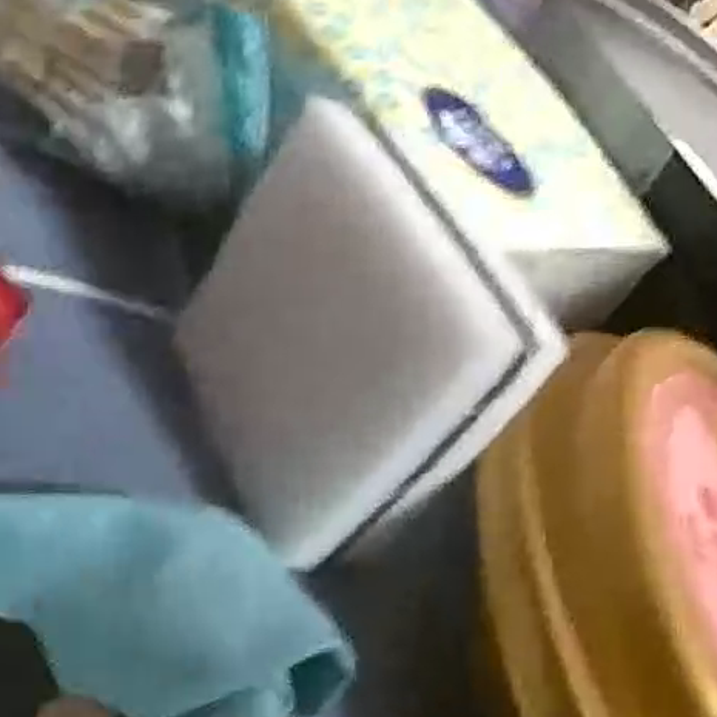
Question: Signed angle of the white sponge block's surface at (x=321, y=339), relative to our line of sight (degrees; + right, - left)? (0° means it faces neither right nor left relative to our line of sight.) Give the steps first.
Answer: Normal (right, down, forward): (-0.65, -0.01, -0.76)
Result: -43

